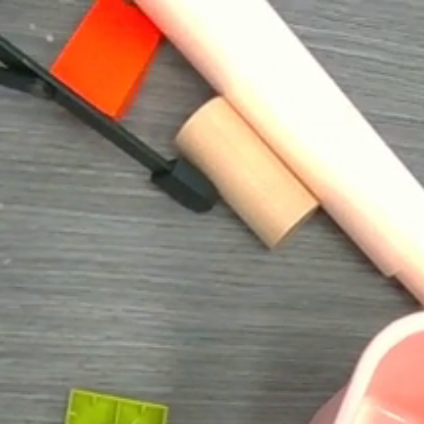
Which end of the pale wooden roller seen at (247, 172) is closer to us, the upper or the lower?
Lower
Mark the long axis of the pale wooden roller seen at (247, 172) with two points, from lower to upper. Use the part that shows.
(295, 229) and (196, 111)
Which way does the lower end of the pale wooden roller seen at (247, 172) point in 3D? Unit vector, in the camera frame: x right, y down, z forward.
(0.65, 0.74, -0.17)
